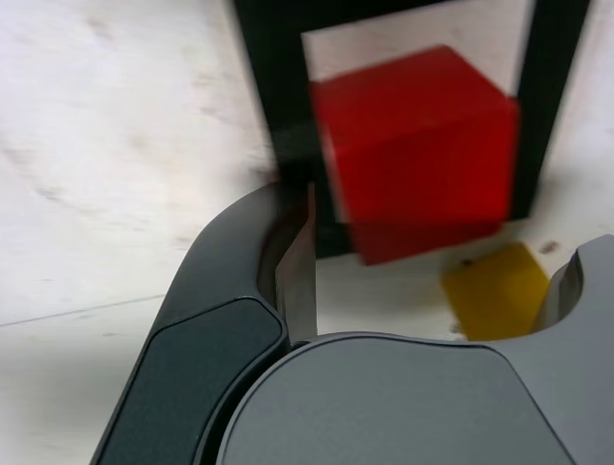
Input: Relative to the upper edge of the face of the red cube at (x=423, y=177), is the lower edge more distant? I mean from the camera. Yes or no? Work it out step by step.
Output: Normal (right, down, forward): x=0.05, y=0.63, z=-0.77
Result: yes
